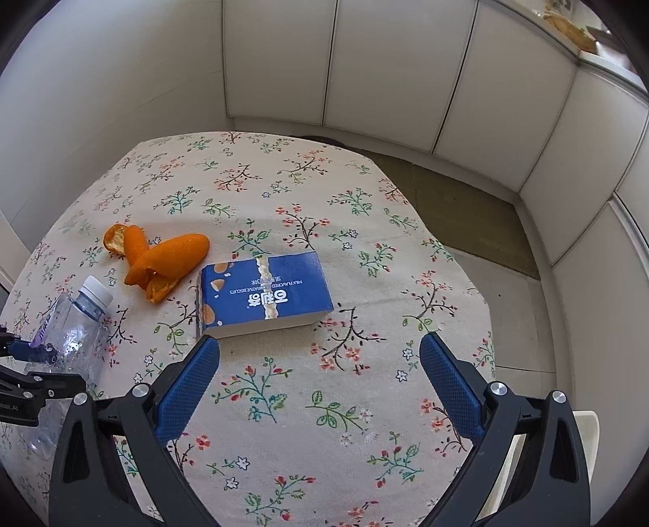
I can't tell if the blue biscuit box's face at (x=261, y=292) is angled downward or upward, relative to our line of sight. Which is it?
Upward.
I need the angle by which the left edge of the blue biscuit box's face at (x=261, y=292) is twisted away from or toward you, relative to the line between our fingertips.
4 degrees toward me.
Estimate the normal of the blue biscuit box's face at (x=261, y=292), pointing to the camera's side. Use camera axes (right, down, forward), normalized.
x=0.10, y=-0.62, z=-0.78
